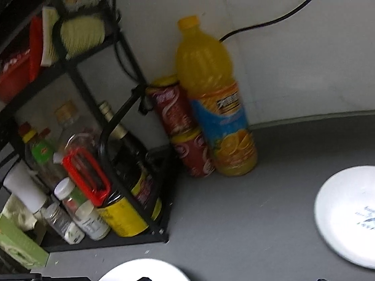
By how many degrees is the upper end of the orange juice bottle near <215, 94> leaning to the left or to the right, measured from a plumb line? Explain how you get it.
Ends: upper <186, 16>; lower <242, 174>
Axis, lower to upper (right, down, forward): (-0.38, -0.84, -0.38)
Up: (-0.38, -0.79, -0.48)
Result: 0 deg.
